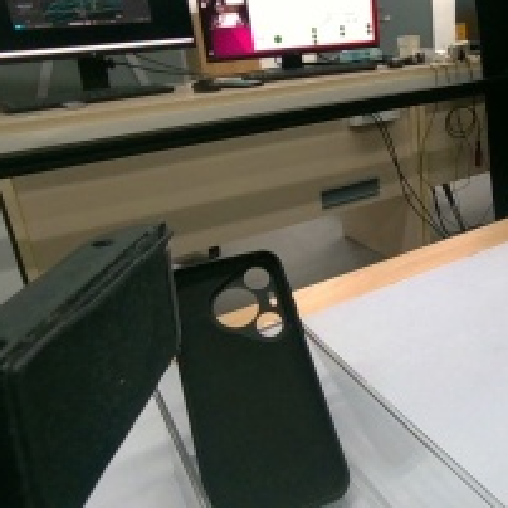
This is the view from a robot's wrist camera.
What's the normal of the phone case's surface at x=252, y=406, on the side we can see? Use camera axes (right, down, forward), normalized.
x=0.00, y=-0.49, z=-0.87
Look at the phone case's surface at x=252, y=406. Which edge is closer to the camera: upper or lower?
Lower
